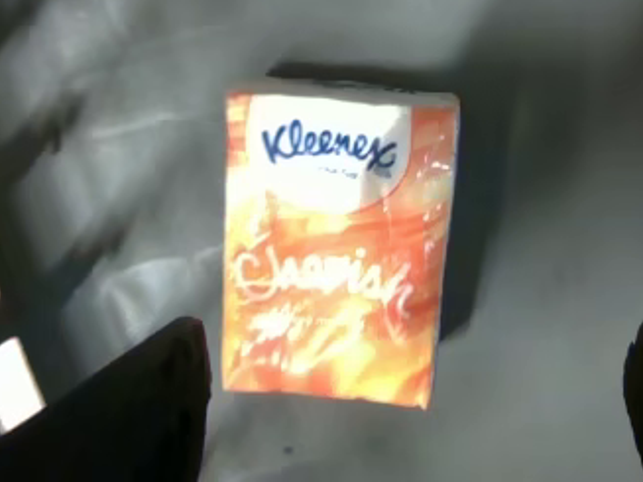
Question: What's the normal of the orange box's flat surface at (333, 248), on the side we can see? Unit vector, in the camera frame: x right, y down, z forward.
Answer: (-0.13, 0.32, -0.94)

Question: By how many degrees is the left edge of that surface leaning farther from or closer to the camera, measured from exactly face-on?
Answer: farther by 7 deg

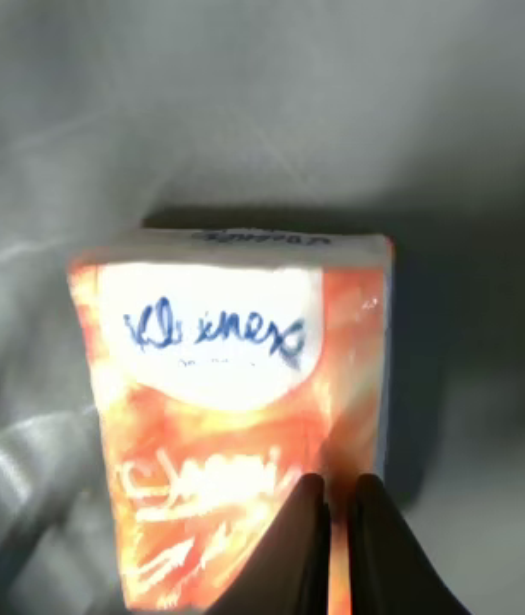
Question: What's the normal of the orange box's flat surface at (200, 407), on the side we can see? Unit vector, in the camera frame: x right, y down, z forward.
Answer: (-0.25, 0.28, -0.93)

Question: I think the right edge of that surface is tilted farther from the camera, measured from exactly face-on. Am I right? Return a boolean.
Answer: false

